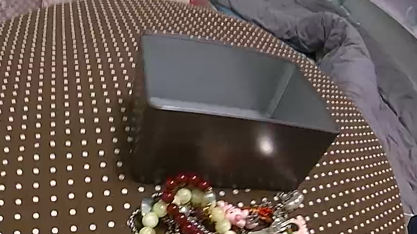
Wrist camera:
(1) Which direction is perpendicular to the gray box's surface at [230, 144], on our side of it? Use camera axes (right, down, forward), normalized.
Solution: (0.20, 0.65, -0.73)
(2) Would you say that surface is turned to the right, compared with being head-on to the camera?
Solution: yes
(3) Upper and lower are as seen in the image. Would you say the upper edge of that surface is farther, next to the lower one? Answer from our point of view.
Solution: no
